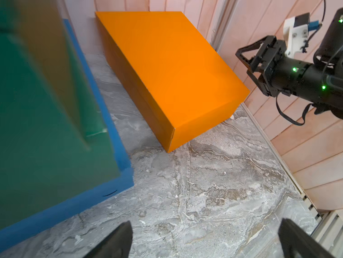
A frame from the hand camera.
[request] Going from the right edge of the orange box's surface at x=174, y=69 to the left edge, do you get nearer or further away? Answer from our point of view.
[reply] Nearer
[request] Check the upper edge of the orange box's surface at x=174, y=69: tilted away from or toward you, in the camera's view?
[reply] Away
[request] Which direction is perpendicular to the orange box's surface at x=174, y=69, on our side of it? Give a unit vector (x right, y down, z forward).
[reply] x=0.14, y=-0.51, z=-0.85
